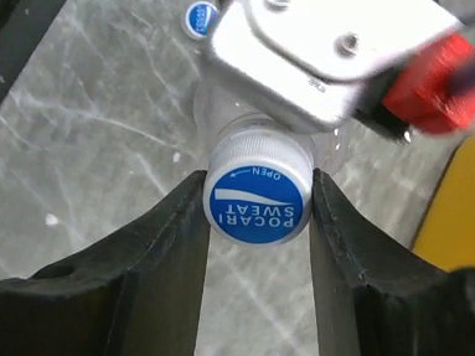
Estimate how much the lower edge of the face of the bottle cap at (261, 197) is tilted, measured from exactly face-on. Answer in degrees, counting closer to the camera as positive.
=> -31
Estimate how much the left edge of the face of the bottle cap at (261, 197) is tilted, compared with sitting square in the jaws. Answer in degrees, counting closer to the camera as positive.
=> 0
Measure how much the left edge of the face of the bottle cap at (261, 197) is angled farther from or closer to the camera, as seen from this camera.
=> 2 degrees farther from the camera
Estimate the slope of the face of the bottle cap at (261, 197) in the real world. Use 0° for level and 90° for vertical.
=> 27 degrees
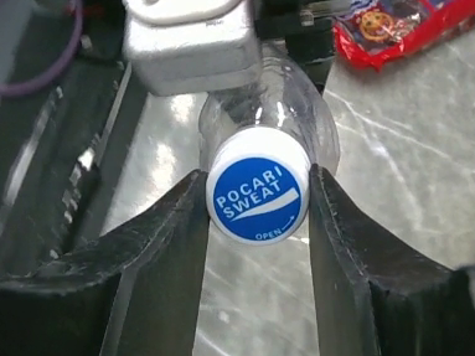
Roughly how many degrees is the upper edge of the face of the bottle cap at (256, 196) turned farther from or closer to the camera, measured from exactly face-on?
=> 21 degrees closer to the camera
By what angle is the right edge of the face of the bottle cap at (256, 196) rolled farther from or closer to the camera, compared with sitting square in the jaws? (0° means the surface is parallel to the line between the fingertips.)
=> 0 degrees
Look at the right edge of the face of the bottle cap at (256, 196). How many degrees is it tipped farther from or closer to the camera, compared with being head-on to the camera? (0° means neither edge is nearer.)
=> 3 degrees closer to the camera
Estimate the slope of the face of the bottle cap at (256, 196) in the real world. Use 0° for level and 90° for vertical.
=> 36 degrees
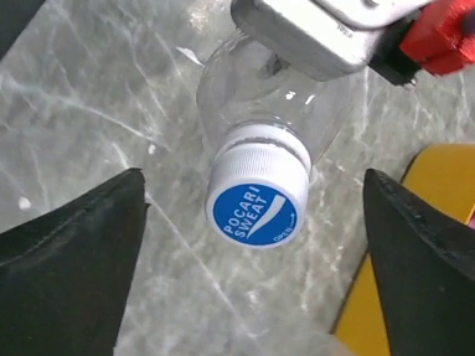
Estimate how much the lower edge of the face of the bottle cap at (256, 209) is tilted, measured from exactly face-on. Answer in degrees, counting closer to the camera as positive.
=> -42
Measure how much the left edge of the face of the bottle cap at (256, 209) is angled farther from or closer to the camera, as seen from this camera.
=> 6 degrees farther from the camera
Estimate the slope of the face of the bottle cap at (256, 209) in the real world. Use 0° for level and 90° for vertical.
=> 38 degrees
